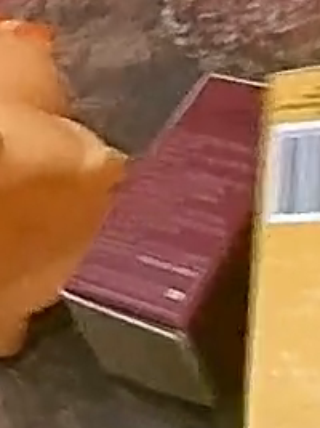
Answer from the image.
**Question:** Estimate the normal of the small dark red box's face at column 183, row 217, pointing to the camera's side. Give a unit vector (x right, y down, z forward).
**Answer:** [-0.25, -0.63, -0.73]

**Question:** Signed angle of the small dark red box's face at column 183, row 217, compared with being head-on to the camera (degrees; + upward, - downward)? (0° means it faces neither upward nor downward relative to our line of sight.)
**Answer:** 40

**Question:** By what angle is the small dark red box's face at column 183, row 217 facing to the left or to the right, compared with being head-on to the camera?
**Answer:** 17 degrees left

